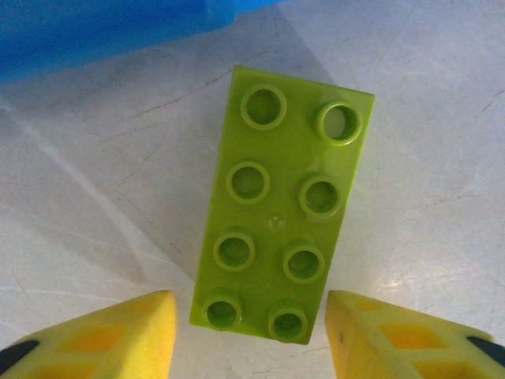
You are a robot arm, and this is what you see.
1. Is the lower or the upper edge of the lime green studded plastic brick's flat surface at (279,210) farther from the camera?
the lower edge
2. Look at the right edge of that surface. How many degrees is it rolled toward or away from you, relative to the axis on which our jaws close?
toward me by 2 degrees
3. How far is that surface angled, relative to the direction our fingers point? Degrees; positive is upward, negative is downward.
14
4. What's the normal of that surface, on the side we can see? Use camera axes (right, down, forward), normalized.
(-0.02, 0.21, -0.98)
